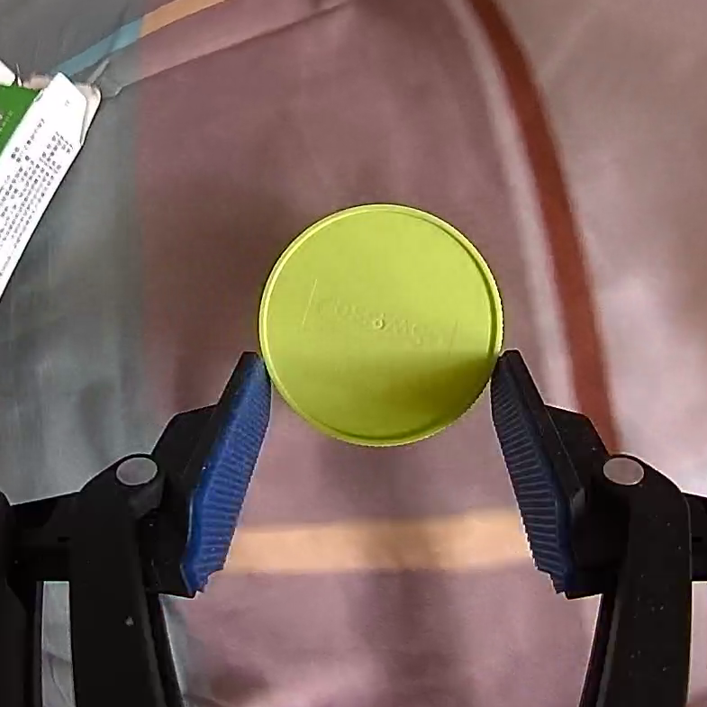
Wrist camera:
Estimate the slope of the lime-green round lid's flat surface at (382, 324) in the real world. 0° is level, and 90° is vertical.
16°
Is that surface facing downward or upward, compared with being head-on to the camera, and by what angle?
6° up
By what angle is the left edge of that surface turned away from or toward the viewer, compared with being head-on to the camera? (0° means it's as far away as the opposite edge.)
2° away
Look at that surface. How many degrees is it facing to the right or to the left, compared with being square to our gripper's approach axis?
3° left
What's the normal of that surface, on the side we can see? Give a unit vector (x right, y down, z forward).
(-0.09, -0.04, -0.99)
